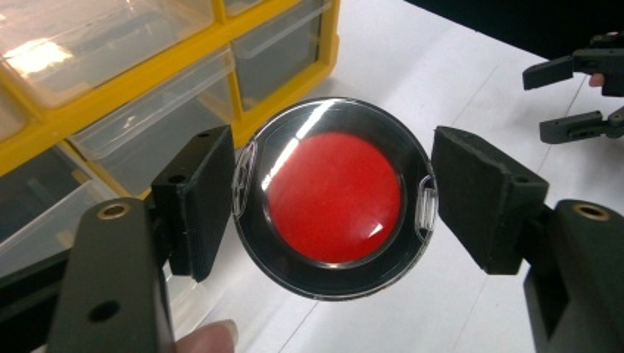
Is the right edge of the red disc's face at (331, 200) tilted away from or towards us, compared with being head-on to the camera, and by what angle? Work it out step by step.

Normal (right, down, forward): [0.00, -0.20, -0.98]
Result: away from us by 3°

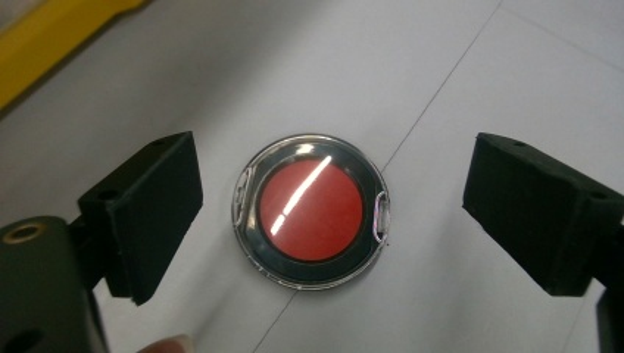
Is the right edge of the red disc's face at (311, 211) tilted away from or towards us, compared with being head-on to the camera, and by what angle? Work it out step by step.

Normal (right, down, forward): [0.03, -0.30, -0.95]
Result: away from us by 1°

